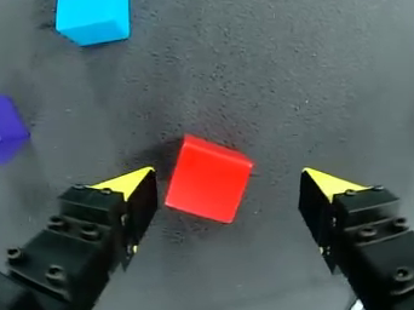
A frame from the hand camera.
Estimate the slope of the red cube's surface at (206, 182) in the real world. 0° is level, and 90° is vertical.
2°
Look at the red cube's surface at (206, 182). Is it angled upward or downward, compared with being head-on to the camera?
down
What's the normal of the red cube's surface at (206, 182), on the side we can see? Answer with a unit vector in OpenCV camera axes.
x=0.09, y=0.20, z=-0.97
